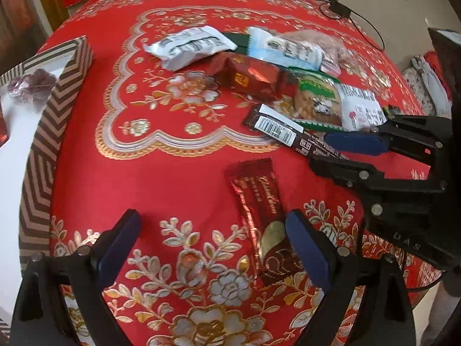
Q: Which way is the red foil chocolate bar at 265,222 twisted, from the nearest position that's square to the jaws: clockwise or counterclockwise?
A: CCW
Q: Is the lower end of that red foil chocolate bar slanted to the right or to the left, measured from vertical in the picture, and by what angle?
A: Right by 12°
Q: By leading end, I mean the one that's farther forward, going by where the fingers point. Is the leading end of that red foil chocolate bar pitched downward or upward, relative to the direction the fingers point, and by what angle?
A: Up by 48°
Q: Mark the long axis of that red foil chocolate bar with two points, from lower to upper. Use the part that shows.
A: 277,284 and 250,159
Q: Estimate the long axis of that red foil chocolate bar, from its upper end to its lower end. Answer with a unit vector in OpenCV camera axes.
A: (0.20, 0.92, -0.35)
